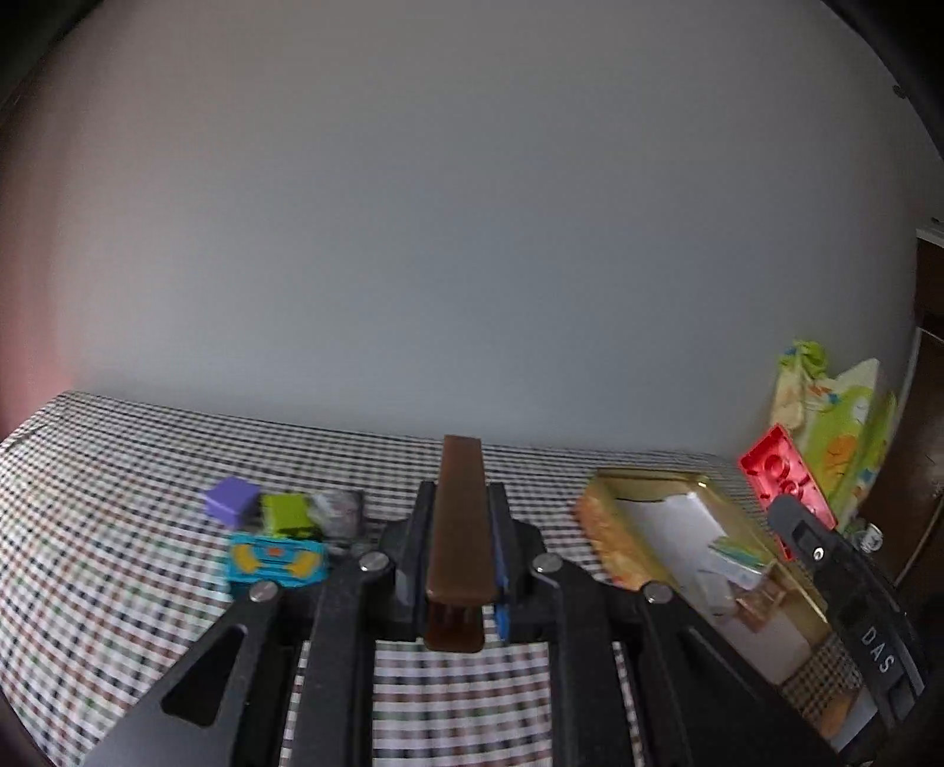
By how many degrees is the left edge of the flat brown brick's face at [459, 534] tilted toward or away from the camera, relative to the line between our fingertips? Toward the camera by 5 degrees
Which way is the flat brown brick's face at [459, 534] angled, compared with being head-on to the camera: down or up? Up
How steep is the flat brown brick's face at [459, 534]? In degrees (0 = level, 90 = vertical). 7 degrees
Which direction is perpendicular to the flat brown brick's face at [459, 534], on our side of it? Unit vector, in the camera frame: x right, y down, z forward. x=0.10, y=-0.94, z=-0.32
